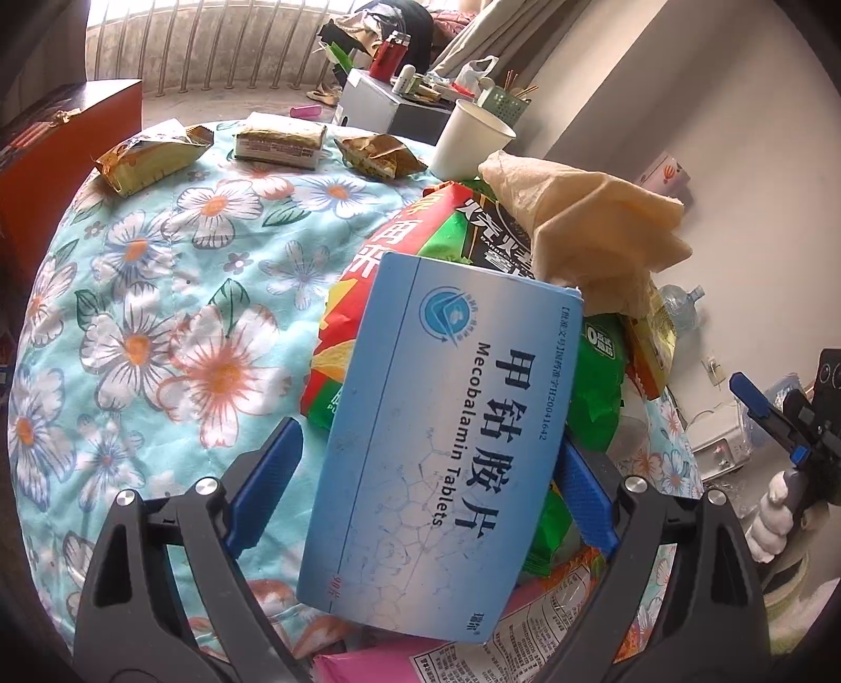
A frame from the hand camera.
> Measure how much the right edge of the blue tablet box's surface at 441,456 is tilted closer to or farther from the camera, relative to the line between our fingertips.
Closer to the camera by 2 deg.
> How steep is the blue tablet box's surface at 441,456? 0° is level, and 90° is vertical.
29 deg.
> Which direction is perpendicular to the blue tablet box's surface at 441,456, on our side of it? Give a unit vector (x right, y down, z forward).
[-0.03, -0.20, -0.98]
